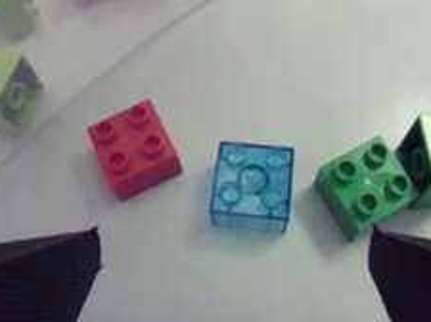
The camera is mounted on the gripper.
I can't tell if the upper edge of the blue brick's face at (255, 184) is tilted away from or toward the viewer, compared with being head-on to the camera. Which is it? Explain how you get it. Normal (right, down, forward): [-0.06, -0.39, -0.92]
Result: away from the viewer
